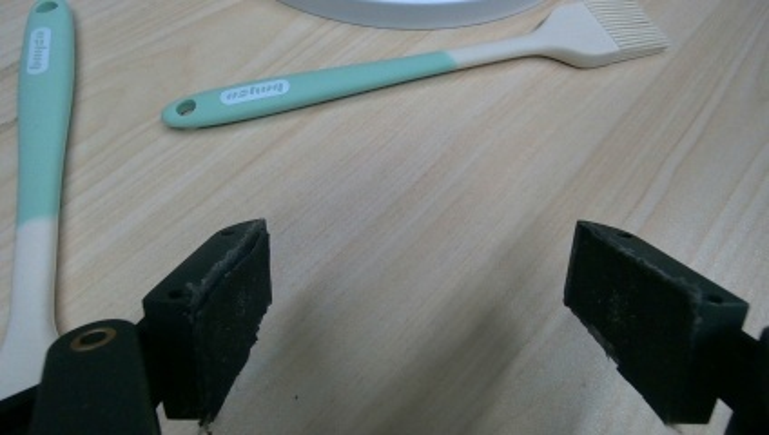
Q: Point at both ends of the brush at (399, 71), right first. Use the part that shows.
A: (668, 19) and (161, 118)
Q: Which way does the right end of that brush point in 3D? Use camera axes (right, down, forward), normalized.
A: (0.95, -0.25, 0.16)
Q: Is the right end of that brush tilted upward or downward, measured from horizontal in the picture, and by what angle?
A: Up by 11 degrees.
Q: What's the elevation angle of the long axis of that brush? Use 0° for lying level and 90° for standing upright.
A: 0 degrees.
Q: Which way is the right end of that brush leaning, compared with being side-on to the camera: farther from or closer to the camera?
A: Farther.
